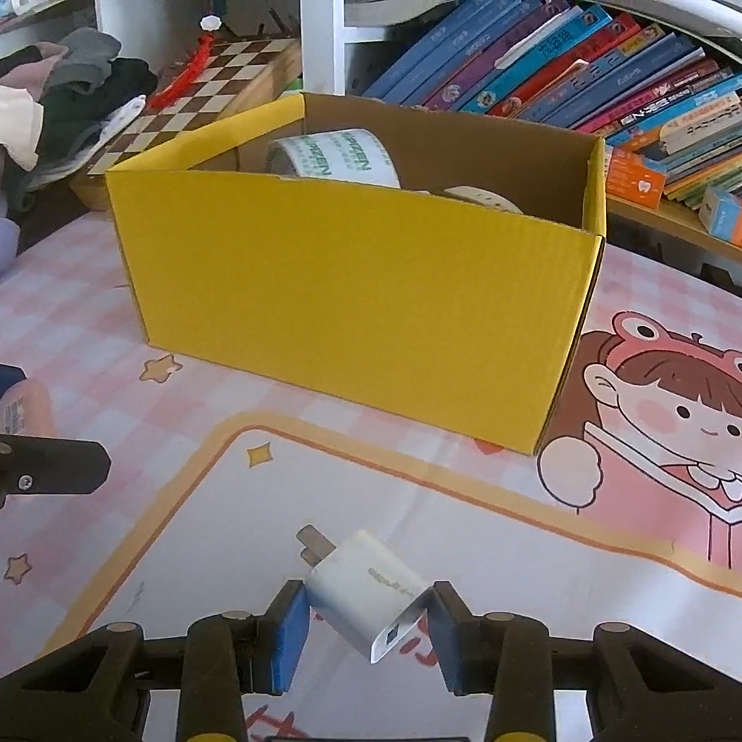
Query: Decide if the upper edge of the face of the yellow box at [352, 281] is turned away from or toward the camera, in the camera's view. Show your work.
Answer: Normal (right, down, forward): (-0.38, 0.60, -0.71)
Result: Toward the camera
